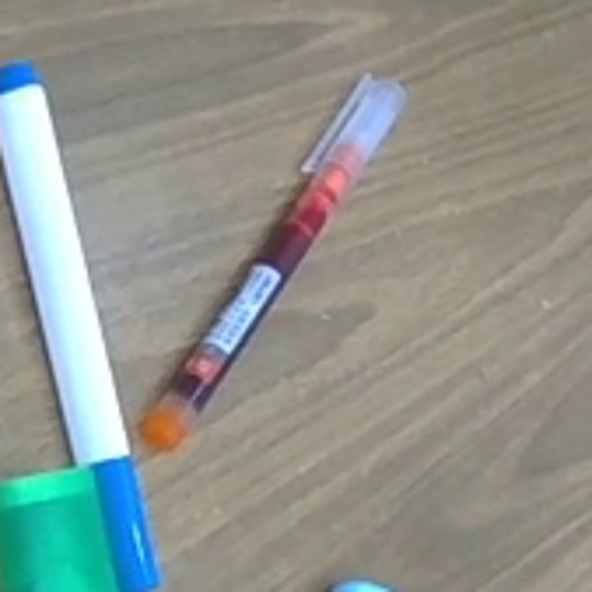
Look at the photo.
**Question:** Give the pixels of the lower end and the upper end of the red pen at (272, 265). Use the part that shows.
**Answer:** (154, 448) and (393, 79)

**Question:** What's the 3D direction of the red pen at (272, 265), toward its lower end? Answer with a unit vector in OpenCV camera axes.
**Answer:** (-0.40, 0.64, -0.65)

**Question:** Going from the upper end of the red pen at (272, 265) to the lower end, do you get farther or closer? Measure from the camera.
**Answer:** Closer

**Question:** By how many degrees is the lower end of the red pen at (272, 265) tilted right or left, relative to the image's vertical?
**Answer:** Left by 33°

